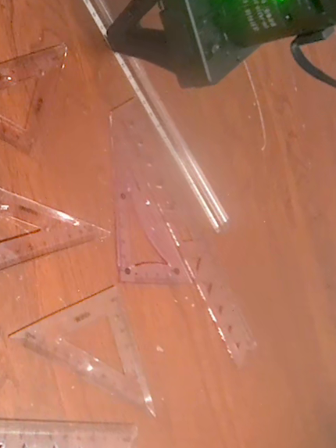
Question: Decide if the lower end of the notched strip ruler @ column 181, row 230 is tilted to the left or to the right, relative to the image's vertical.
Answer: to the right

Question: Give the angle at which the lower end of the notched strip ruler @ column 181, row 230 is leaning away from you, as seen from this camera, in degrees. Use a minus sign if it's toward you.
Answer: 18

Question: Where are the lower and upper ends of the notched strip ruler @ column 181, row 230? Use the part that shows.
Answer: column 252, row 359 and column 115, row 109

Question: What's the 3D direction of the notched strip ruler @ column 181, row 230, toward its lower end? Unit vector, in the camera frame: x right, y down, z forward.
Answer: (0.48, 0.84, 0.27)

